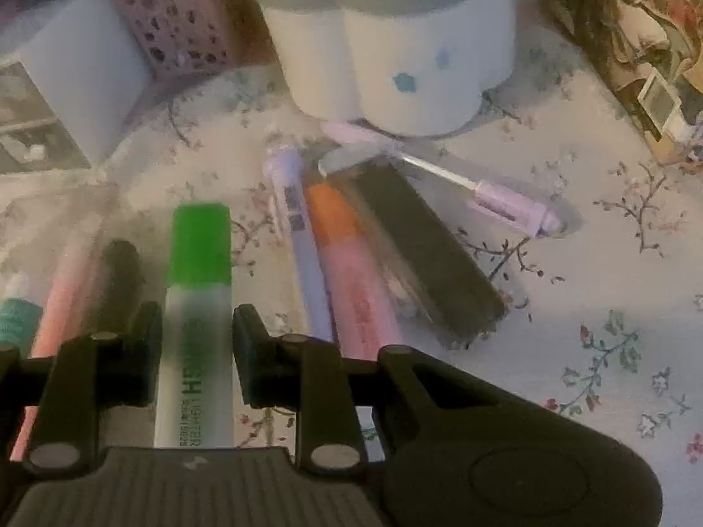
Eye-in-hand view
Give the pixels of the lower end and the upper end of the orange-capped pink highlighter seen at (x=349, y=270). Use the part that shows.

(x=376, y=359) and (x=320, y=181)

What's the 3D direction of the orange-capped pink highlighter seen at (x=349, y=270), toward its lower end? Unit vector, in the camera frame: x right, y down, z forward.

[0.27, 0.80, -0.54]

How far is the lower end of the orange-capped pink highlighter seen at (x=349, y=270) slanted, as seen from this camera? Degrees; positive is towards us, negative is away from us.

33

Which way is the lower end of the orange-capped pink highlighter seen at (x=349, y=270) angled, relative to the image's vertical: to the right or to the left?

Right.

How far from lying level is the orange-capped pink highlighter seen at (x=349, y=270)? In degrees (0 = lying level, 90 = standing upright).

0°.

